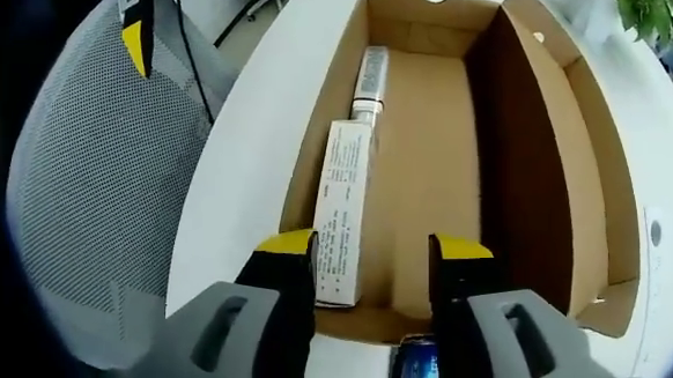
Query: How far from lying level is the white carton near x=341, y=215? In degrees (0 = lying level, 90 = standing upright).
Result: 0°
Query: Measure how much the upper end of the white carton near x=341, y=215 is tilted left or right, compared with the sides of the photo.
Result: right by 4°
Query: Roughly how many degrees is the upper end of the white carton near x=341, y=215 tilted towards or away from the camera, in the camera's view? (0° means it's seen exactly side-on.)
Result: away by 15°
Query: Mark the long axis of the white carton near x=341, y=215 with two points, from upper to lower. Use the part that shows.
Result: x=349, y=121 and x=336, y=307
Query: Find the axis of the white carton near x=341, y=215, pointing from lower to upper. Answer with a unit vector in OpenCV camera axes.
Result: (0.09, -0.94, 0.32)
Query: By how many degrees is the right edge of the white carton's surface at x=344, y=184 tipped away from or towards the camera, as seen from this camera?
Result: towards by 7°
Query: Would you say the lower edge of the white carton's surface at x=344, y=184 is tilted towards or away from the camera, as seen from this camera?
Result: towards
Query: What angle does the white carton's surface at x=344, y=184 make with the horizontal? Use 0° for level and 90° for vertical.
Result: 1°
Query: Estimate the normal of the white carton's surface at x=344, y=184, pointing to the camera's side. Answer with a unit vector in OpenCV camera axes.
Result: (-0.14, -0.35, -0.93)
